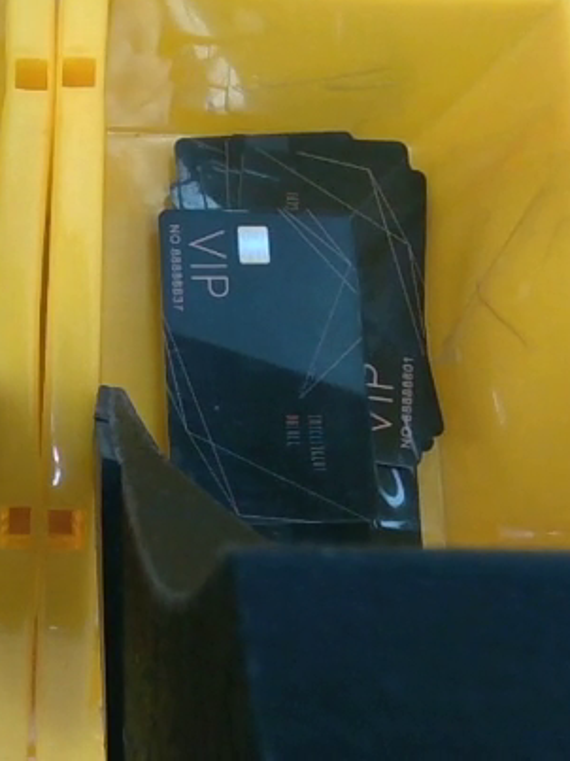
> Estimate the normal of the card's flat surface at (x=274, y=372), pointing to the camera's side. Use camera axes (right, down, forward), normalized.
(0.25, -0.19, -0.95)
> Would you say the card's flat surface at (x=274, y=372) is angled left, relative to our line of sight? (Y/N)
N
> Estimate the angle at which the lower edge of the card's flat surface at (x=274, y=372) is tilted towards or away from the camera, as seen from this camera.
towards the camera by 12 deg
